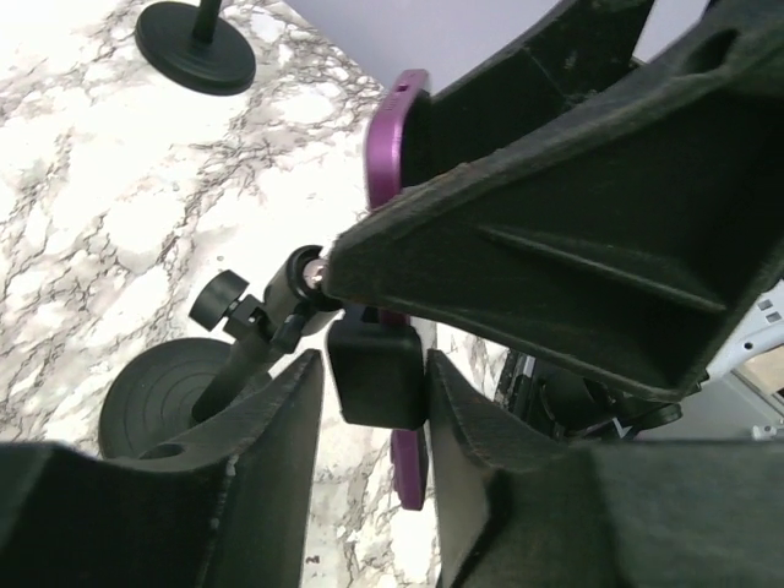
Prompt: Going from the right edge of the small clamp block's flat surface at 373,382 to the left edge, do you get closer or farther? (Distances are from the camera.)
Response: farther

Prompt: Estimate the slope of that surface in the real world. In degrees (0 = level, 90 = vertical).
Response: 74 degrees

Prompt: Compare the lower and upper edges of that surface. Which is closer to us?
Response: upper

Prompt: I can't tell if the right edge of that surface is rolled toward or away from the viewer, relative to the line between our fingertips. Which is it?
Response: toward

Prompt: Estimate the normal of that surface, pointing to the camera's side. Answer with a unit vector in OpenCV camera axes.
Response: (-0.15, 0.54, -0.83)

